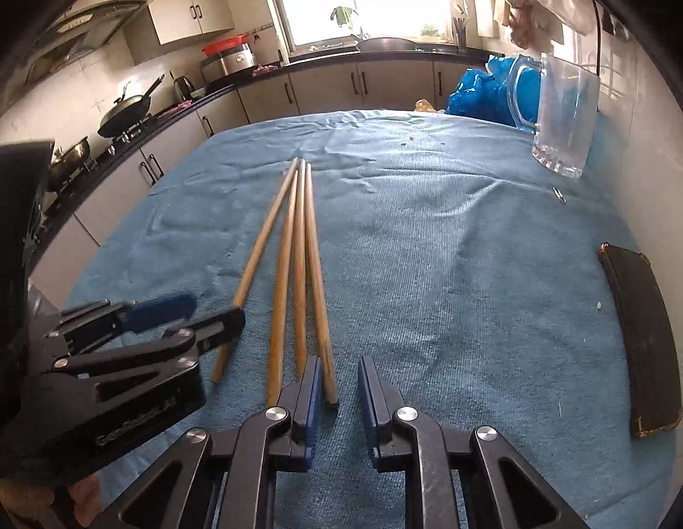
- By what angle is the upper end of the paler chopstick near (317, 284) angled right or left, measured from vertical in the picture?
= 7 degrees left.
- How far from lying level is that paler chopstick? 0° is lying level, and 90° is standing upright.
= 1 degree.
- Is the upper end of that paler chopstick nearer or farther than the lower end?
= Farther.
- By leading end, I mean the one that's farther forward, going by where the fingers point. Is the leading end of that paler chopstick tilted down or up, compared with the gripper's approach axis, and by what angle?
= 40 degrees up.
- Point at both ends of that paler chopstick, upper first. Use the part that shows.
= (305, 164) and (332, 405)
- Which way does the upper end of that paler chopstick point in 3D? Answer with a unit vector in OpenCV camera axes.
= [-0.14, -0.74, 0.66]
